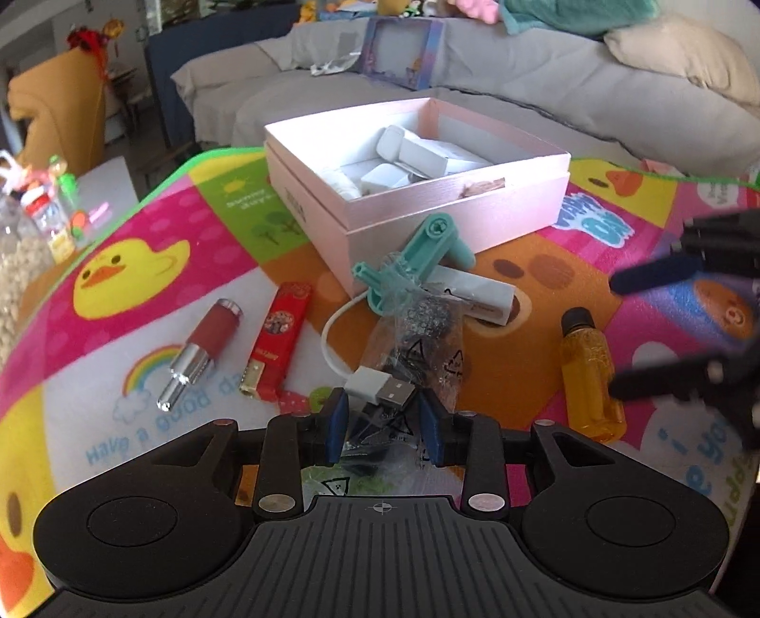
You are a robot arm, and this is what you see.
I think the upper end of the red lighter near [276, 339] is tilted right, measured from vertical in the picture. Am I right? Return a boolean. true
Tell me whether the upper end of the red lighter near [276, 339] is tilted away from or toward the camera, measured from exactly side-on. away
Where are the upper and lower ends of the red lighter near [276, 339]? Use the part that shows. [297, 279] and [258, 399]
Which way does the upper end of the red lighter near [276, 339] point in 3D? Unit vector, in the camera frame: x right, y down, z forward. x=0.08, y=-0.72, z=0.69
